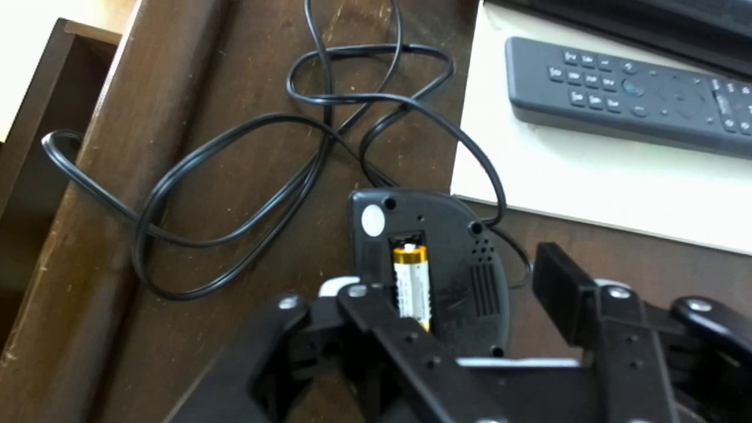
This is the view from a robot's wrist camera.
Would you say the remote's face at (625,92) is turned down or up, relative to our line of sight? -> up
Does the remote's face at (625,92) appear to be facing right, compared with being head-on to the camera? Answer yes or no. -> yes
